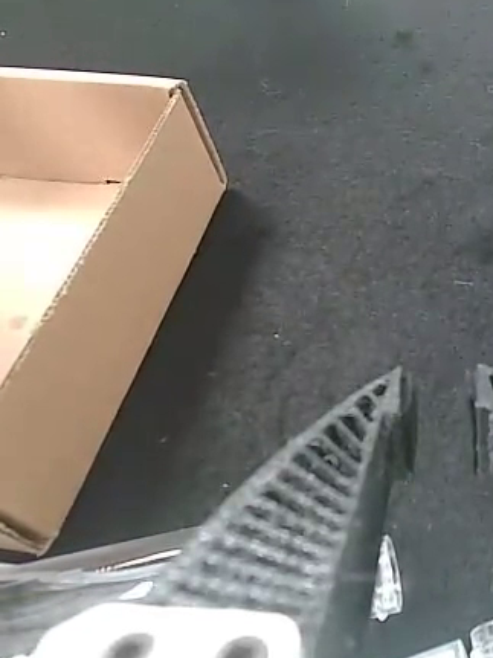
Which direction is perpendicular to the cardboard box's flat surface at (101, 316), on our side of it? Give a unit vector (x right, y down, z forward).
[0.92, 0.10, -0.39]
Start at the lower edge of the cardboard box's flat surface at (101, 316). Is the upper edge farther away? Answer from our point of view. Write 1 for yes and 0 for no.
0
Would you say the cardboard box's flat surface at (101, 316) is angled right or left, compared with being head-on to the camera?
Right.
